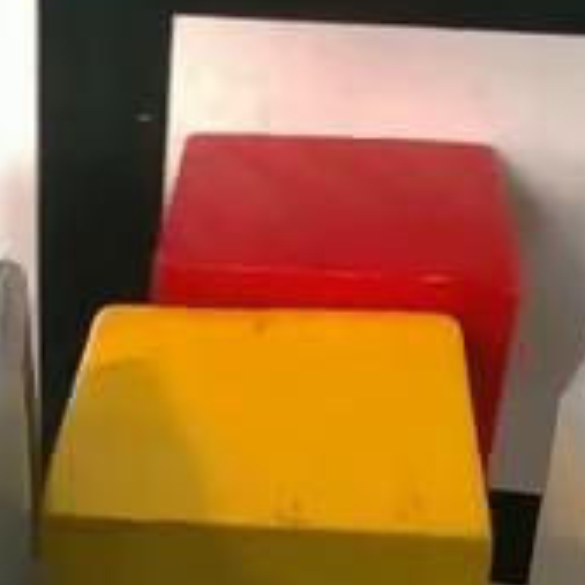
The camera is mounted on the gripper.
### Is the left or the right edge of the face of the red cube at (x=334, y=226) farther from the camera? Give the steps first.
Normal (right, down, forward): [0.07, -0.88, -0.47]
Result: Right.

